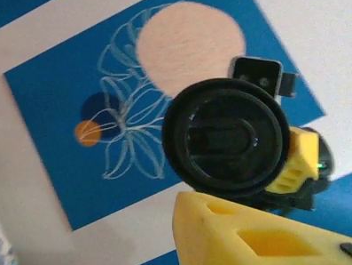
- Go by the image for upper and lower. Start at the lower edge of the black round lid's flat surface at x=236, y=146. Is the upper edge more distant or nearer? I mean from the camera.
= Nearer
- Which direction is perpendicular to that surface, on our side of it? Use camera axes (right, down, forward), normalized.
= (0.06, 0.22, -0.97)
